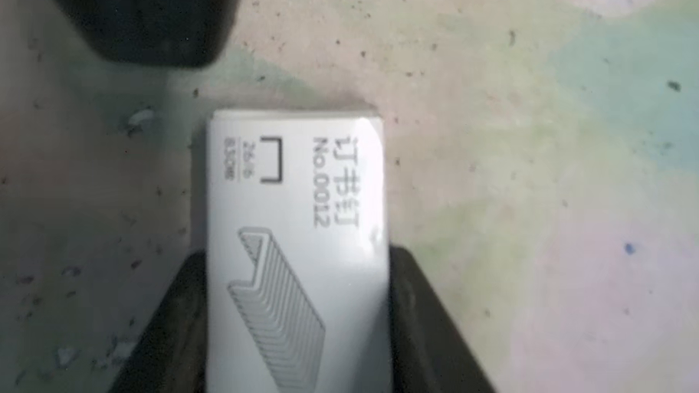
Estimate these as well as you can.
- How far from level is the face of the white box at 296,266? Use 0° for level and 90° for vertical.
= 14 deg
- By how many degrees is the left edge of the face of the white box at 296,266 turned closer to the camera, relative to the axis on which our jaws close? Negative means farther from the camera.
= -7
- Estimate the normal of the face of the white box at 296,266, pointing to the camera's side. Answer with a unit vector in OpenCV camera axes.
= x=-0.01, y=-0.01, z=-1.00
